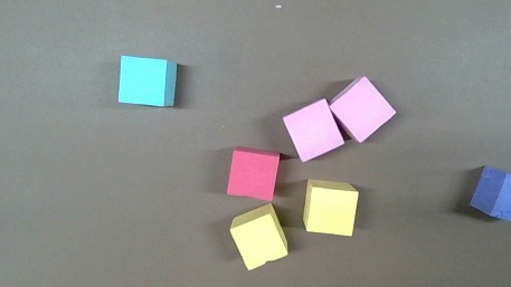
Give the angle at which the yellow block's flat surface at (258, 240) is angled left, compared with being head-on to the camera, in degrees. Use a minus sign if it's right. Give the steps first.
Normal (right, down, forward): x=-0.04, y=0.10, z=-0.99
Result: 2
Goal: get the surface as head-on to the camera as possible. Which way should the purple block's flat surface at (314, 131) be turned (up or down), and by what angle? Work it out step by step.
Normal (right, down, forward): x=-0.04, y=0.10, z=-0.99
Result: turn it up by 4°
